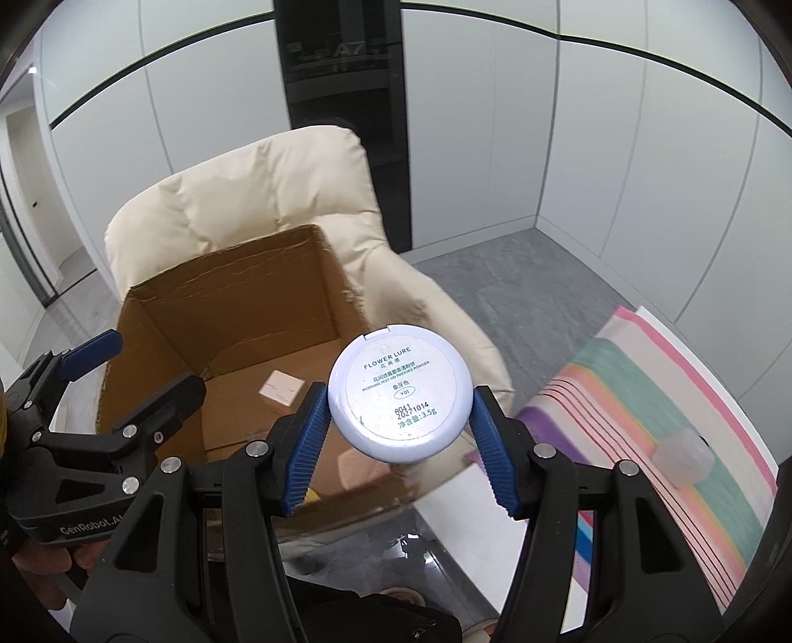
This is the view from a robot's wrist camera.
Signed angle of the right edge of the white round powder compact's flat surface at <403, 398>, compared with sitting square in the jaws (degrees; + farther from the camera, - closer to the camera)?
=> -1
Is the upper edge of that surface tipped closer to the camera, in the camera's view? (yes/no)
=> No.
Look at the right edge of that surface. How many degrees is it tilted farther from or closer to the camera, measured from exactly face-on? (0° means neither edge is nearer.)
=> 0 degrees.
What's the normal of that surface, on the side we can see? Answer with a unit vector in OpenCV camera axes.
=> [-0.02, -0.50, -0.86]
